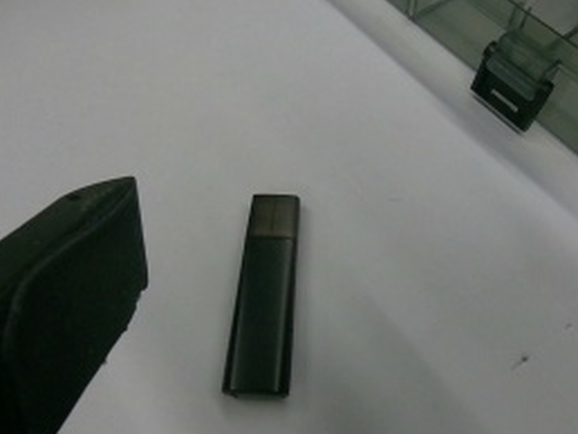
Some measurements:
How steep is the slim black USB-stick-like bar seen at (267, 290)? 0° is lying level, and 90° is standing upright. 1°
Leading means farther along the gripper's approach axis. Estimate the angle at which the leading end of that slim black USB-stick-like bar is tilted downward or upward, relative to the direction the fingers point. 40° upward
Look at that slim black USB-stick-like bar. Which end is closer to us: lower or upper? the lower end
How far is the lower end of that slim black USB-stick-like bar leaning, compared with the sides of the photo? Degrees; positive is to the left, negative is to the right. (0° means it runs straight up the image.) 6
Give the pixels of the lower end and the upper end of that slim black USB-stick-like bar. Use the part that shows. (255, 396) and (277, 194)
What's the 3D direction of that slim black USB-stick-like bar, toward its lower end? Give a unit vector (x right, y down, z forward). x=-0.08, y=0.90, z=-0.43
